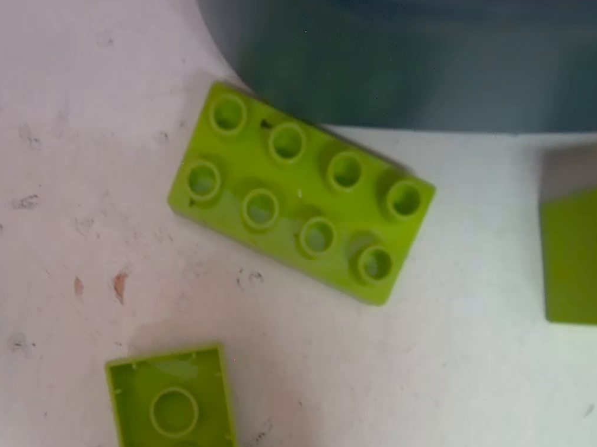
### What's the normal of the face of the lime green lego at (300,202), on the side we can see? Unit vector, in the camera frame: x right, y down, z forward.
x=0.18, y=-0.17, z=-0.97

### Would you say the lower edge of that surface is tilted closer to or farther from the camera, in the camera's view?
Closer

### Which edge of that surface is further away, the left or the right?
Right

